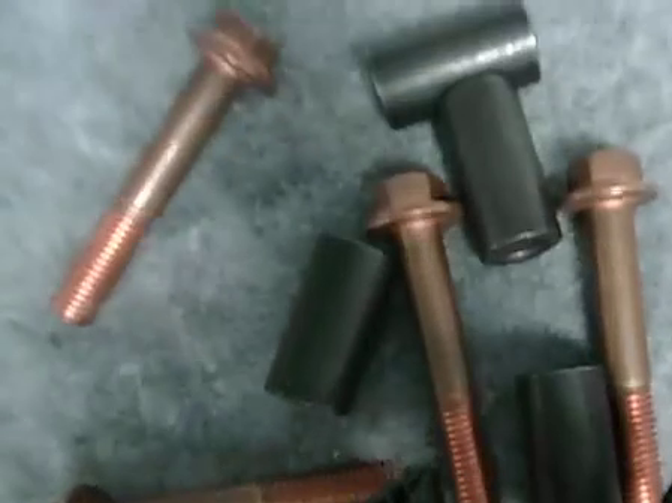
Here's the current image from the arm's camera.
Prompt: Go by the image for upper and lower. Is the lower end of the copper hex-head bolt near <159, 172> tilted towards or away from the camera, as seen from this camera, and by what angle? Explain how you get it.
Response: Ends: lower <63, 321>; upper <253, 26>
Axis, upper to lower (right, down, forward): (-0.55, 0.83, 0.04)
Result: Away from the camera by 5 deg

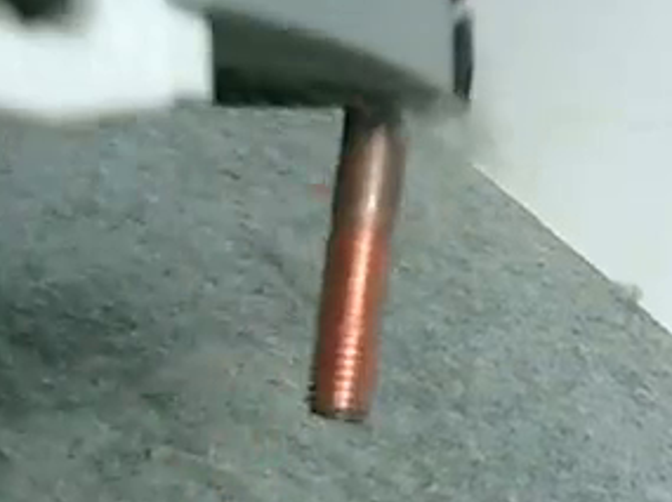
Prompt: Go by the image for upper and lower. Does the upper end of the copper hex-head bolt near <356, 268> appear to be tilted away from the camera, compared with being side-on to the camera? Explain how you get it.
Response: Ends: upper <377, 109>; lower <336, 418>
Axis, lower to upper (right, down, forward): (0.15, -0.96, 0.23)
Result: Yes

